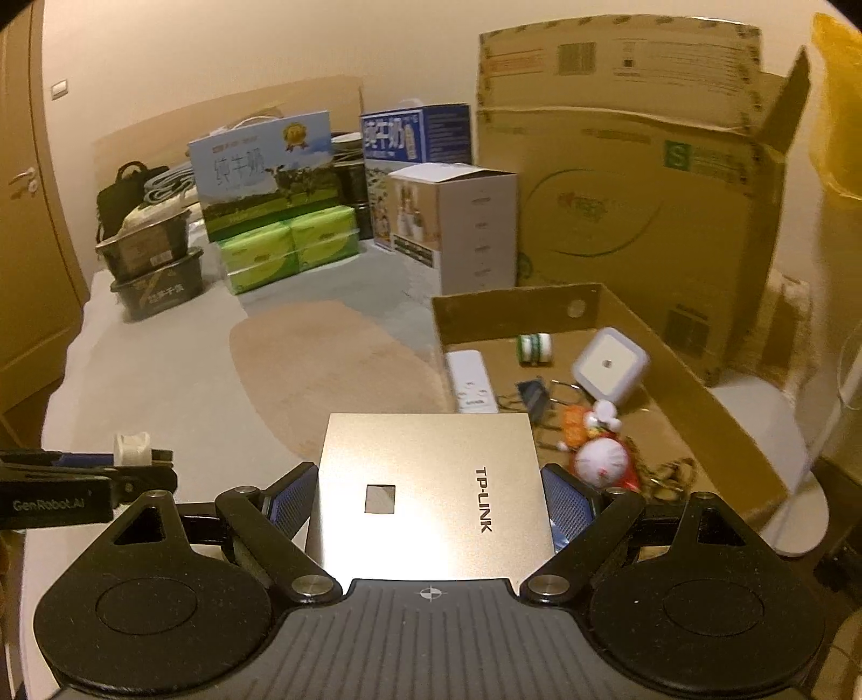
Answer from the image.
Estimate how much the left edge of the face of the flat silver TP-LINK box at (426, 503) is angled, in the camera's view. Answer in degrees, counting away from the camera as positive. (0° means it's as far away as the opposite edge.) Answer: -1
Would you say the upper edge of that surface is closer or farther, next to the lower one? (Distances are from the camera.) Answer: farther
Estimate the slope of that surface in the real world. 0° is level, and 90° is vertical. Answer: 8°
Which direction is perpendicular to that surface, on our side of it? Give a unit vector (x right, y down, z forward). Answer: x=0.02, y=-0.77, z=-0.64
